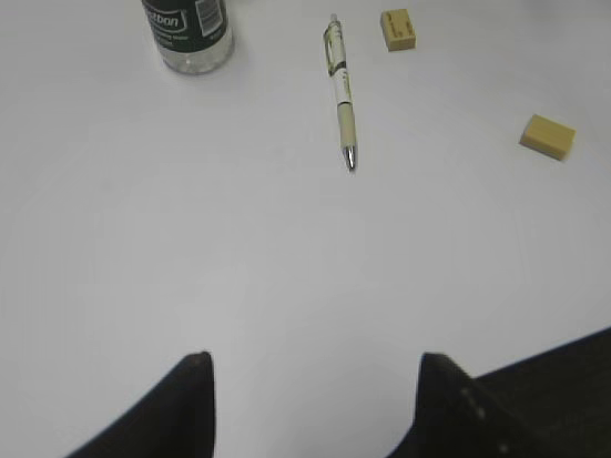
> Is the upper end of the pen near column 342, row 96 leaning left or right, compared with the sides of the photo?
left
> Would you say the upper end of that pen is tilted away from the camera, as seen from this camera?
yes
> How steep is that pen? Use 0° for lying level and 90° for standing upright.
1 degree
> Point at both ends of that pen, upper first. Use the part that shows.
column 330, row 15 and column 354, row 170
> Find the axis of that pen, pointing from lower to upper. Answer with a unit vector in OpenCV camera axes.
[-0.09, -0.88, 0.47]
